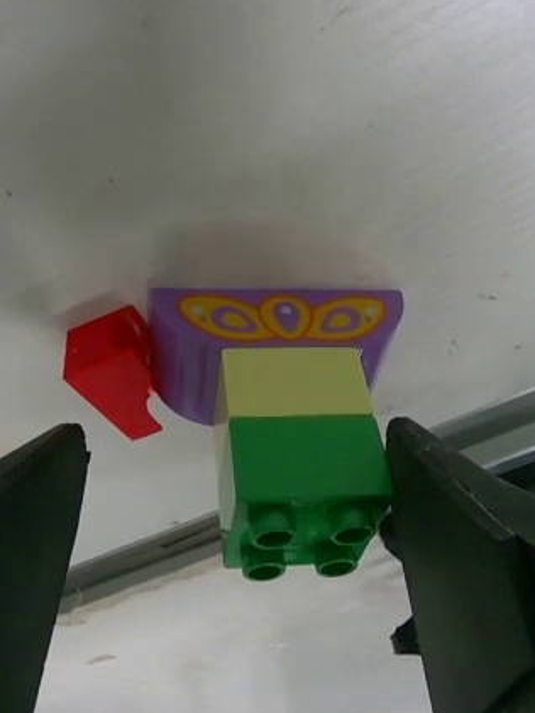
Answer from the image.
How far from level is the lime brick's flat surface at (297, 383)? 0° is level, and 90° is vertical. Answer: 85 degrees
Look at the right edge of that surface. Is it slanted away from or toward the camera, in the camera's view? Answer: away from the camera
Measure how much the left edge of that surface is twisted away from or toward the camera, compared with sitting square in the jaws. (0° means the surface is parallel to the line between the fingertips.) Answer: toward the camera by 6 degrees
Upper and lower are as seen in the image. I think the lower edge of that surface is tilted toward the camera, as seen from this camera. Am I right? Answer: yes
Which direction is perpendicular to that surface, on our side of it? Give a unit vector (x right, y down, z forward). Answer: x=0.10, y=-0.60, z=-0.80
